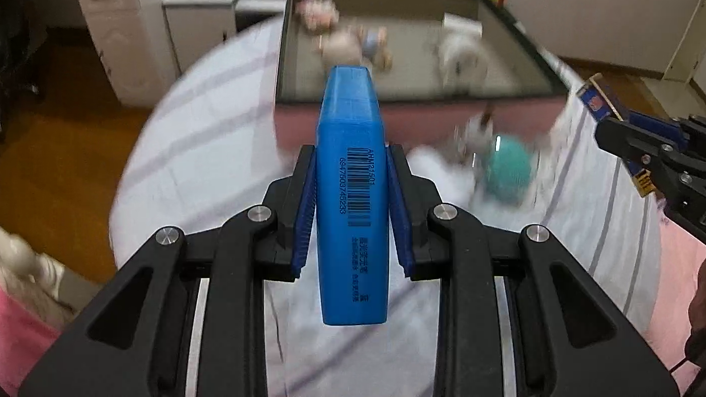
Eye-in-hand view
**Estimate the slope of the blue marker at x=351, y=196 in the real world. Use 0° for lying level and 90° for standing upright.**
23 deg

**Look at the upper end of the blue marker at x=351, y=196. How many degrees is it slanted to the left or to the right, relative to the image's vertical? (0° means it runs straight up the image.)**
1 deg to the left

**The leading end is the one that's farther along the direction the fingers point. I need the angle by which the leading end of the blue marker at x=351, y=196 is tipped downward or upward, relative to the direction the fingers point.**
46 deg upward

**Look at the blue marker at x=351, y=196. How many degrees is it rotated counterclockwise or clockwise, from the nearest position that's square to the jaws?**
1 deg counterclockwise

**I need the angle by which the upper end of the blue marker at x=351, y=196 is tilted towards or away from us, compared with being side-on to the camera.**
7 deg away from us

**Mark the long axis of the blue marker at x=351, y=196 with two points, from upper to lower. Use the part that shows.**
x=349, y=65 and x=353, y=324

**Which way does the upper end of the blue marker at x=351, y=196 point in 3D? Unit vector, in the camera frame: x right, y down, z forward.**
(-0.02, -1.00, 0.09)

